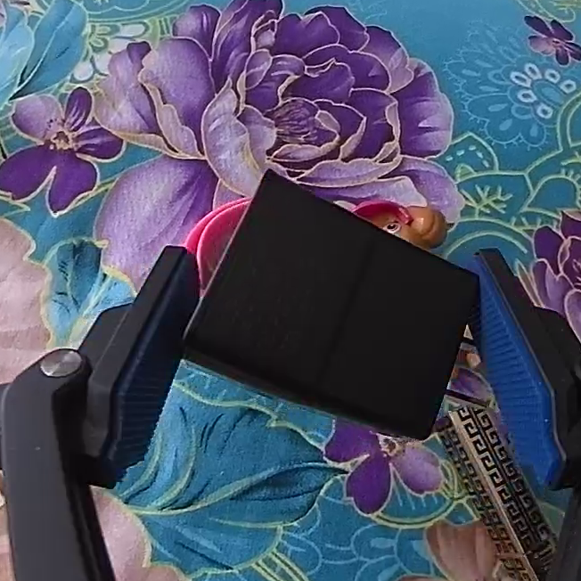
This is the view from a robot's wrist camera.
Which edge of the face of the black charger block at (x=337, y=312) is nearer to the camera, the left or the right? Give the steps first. Normal (right, down, forward): [0.16, -0.19, -0.97]
Result: Left.
